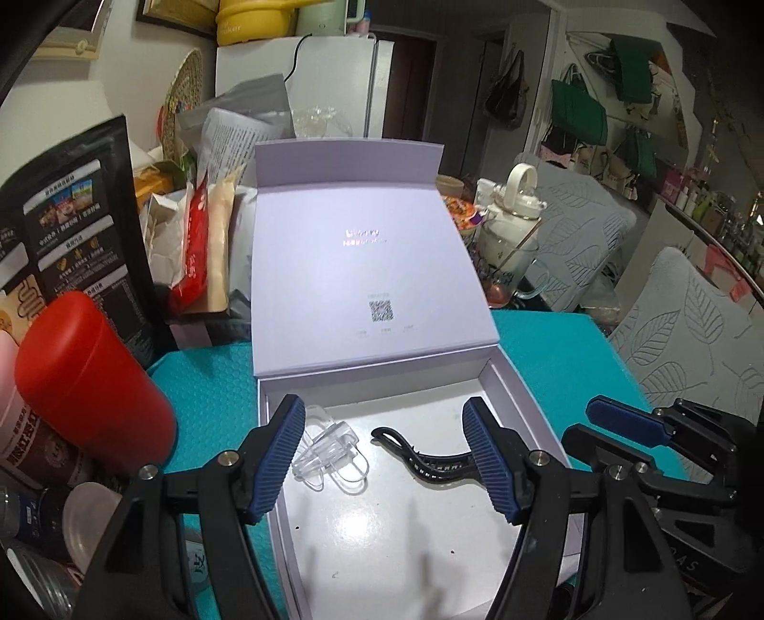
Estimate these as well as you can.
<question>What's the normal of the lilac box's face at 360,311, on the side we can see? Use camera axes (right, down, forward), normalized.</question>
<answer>(0.19, -0.45, -0.87)</answer>
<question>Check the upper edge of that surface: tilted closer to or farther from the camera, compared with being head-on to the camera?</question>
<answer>Farther from the camera.</answer>
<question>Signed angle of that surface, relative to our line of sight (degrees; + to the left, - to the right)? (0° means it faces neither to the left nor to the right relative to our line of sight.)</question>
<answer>-8</answer>
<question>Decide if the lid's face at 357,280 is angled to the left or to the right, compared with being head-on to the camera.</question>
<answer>To the right.</answer>
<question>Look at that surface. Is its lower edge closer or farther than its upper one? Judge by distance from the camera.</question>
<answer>Closer.</answer>
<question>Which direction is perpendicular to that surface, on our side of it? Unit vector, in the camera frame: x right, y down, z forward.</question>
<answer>(0.19, -0.45, -0.87)</answer>
